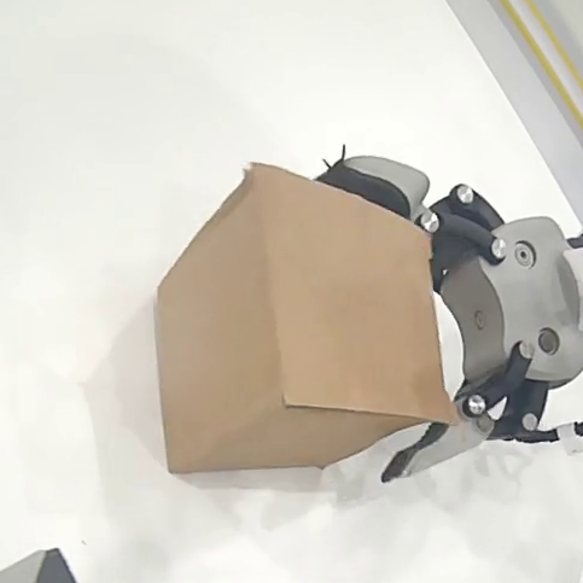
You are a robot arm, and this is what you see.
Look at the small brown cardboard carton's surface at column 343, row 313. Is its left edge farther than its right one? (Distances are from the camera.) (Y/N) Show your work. Normal (right, down, forward): [0.46, -0.46, -0.76]
Result: N
